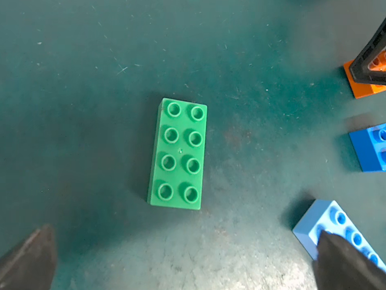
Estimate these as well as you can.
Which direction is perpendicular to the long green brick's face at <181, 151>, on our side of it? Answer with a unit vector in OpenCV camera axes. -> (0.22, -0.16, -0.96)
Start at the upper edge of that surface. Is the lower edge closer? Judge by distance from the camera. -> Yes.
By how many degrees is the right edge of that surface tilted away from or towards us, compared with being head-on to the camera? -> 11 degrees away.
